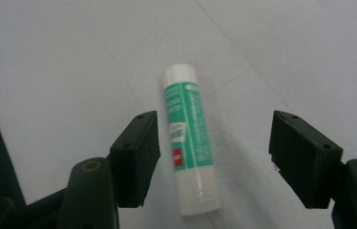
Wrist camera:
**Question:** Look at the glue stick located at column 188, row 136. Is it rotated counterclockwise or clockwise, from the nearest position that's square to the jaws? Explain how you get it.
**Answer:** Ends: upper column 178, row 64; lower column 199, row 213
Axis, lower to upper (right, down, forward): x=-0.13, y=-0.96, z=0.25
Fingers: x=0.08, y=-0.30, z=0.95
Result: Counterclockwise.

